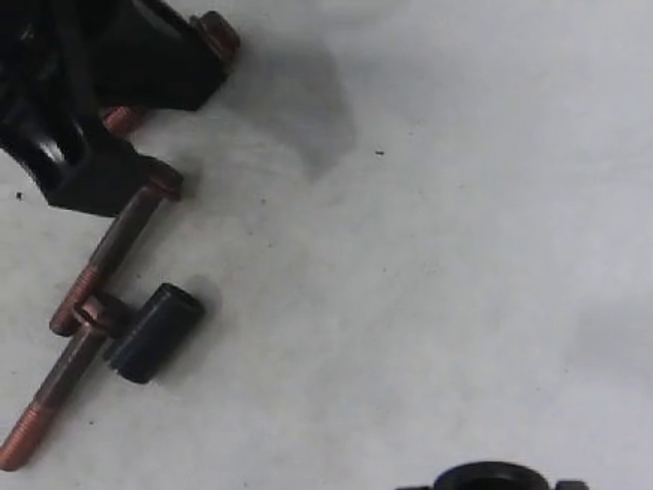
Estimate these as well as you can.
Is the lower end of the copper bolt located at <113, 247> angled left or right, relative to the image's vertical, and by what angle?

37° left

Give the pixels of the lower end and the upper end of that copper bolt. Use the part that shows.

<51, 331> and <172, 168>

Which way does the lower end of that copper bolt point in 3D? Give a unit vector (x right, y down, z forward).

(-0.58, 0.81, 0.01)

